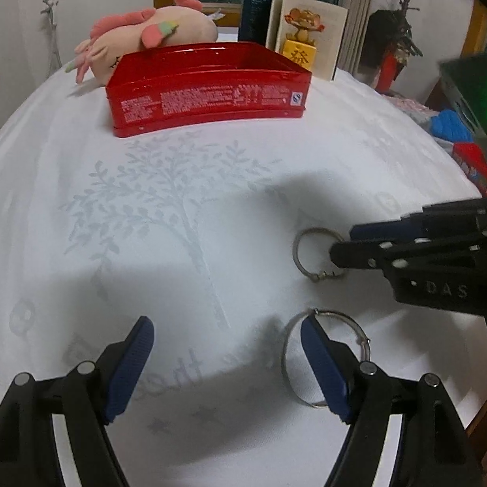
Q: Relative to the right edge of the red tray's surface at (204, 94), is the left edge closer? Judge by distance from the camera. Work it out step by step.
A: Normal (right, down, forward): x=0.29, y=0.80, z=-0.53
Result: Yes
